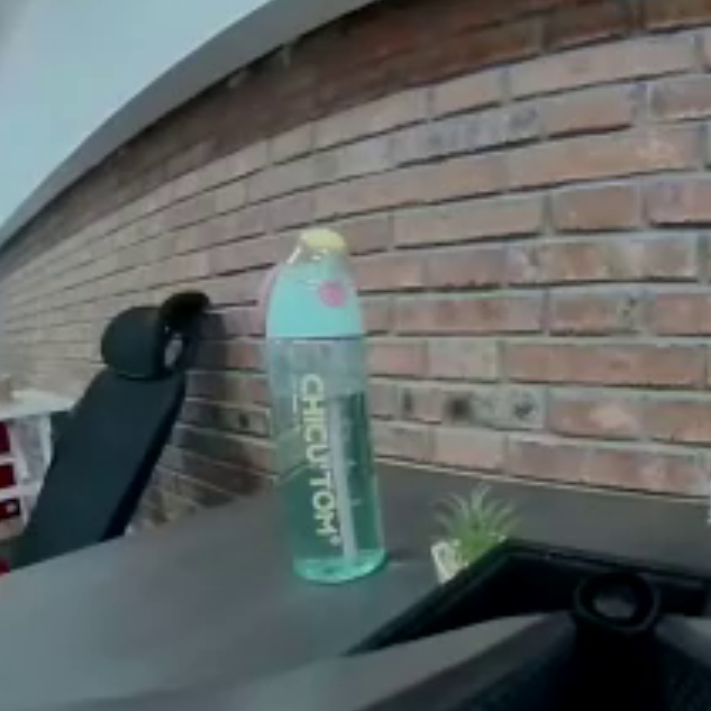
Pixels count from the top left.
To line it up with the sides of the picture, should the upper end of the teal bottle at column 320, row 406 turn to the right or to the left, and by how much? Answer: Turn it 5° to the right
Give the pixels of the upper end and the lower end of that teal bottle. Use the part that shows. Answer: column 311, row 230 and column 345, row 581
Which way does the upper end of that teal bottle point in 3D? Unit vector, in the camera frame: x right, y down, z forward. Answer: (-0.06, -1.00, -0.02)
